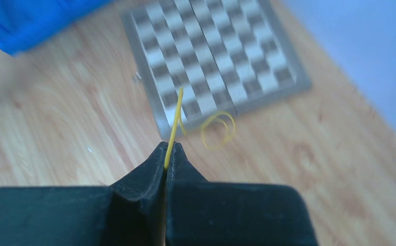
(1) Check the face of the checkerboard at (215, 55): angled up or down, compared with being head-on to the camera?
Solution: Up
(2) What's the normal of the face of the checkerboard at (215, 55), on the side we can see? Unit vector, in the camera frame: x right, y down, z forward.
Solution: x=-0.01, y=-0.17, z=-0.98
